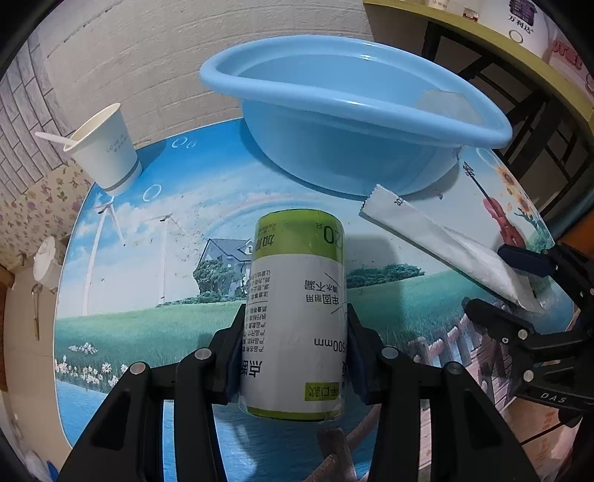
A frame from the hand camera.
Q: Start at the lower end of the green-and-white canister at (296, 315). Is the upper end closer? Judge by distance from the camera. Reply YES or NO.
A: NO
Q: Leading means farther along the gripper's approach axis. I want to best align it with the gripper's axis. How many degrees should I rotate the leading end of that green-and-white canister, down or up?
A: turn it 46° down
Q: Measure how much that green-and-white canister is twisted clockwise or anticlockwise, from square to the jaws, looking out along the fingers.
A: 3° clockwise
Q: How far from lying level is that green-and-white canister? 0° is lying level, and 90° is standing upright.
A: 0°
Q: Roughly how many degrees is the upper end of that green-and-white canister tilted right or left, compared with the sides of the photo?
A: 2° right
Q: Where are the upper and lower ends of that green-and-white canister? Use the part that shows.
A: (300, 209) and (291, 420)
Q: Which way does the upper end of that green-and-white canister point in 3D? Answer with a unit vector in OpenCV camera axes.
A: [0.04, -0.85, 0.52]
